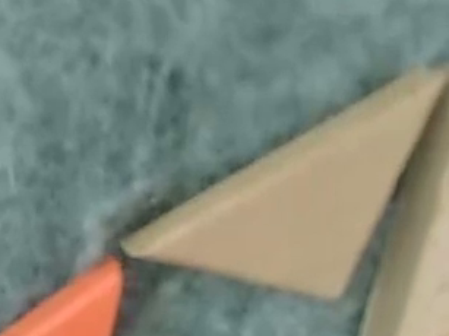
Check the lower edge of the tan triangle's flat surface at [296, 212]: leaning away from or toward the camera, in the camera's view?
Away.
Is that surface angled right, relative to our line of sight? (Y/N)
Y
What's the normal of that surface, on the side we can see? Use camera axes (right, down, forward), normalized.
[0.34, 0.24, -0.91]
